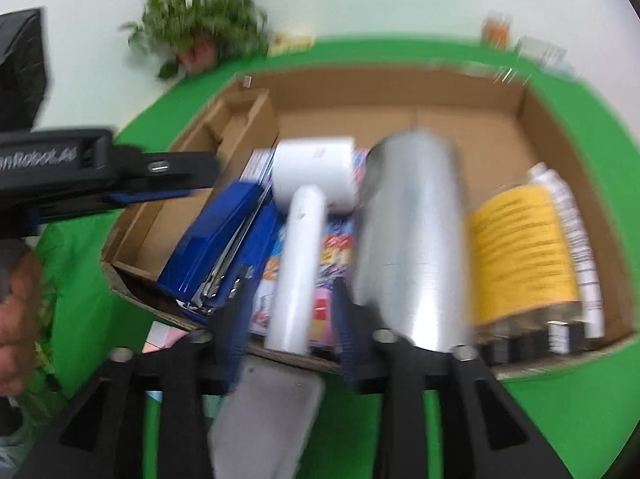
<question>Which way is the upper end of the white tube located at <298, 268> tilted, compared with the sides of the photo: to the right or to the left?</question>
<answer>right</answer>
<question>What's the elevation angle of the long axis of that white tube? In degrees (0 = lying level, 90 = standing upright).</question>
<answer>8°</answer>
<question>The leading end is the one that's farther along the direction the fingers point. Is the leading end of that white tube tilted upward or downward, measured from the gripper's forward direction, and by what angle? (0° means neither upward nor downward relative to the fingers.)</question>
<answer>46° up</answer>
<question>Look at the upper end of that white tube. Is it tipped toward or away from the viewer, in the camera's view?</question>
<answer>away</answer>
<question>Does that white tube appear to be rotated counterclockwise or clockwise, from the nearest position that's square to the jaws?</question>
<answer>CW</answer>
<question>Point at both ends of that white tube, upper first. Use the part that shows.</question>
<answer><311, 184> and <284, 352></answer>
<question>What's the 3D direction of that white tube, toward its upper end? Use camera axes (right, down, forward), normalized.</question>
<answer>[0.11, -0.90, 0.41]</answer>
